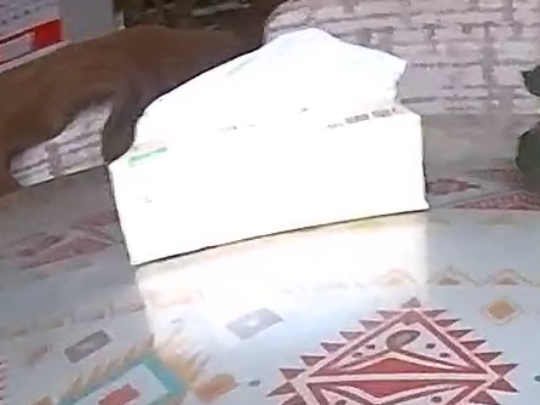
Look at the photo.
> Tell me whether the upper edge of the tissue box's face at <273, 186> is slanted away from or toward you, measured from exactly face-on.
toward
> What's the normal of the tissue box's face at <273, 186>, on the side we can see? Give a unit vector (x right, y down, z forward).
(0.01, 0.25, -0.97)
